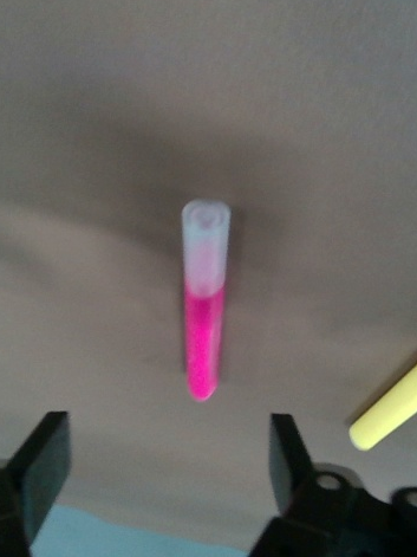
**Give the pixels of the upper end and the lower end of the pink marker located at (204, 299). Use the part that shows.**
(205, 200) and (202, 400)

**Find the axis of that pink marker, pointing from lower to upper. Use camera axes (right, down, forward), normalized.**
[0.02, -0.64, -0.77]

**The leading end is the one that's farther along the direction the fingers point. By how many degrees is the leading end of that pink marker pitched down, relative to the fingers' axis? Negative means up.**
45

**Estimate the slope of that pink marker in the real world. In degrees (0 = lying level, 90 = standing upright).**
2 degrees

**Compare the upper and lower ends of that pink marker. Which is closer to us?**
upper

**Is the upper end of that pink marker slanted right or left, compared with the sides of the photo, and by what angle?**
1 degree right

